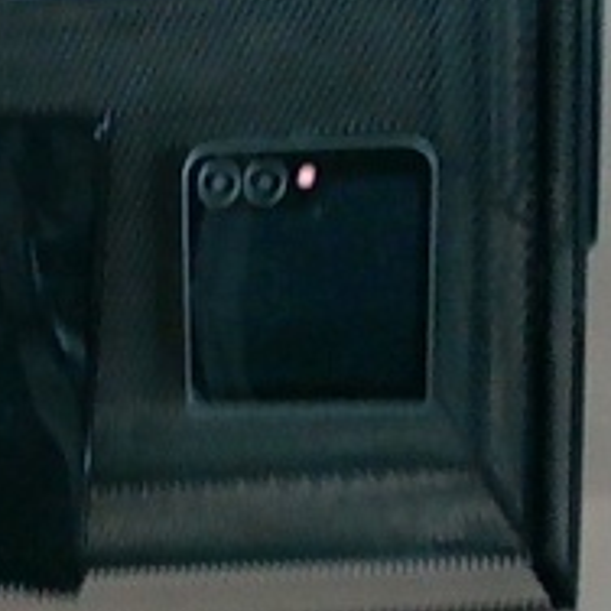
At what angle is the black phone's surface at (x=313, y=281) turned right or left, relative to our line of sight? Right by 7 degrees
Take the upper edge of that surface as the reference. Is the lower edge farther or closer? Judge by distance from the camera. Farther
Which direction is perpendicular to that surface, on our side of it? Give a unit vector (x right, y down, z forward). (0.10, 0.28, -0.95)
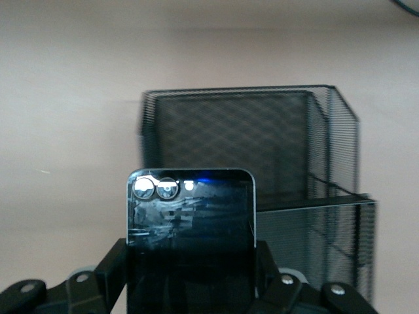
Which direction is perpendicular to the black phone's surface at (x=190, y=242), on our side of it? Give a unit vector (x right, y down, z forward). (-0.02, -0.07, -1.00)
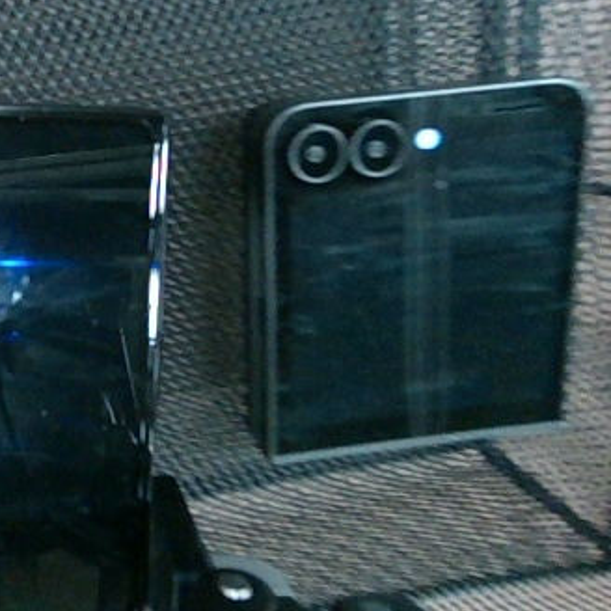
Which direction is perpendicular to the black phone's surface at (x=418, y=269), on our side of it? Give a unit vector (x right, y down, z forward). (0.38, 0.29, -0.88)
